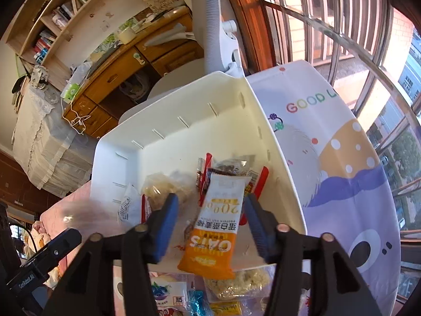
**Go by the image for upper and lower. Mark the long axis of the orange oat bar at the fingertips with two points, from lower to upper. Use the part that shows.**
column 202, row 277 and column 230, row 172

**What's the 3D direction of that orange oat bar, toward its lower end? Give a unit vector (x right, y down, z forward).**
x=-0.25, y=0.66, z=-0.70

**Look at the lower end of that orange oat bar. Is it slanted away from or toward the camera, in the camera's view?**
Toward

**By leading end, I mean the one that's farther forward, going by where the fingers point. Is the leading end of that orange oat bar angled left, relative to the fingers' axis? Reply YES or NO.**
NO

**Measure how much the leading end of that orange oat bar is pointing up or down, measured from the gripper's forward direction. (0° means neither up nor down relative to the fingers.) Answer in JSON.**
{"direction": "up", "degrees": 27}

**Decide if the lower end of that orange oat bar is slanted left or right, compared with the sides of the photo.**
Left

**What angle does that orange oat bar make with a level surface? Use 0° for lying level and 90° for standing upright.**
27°

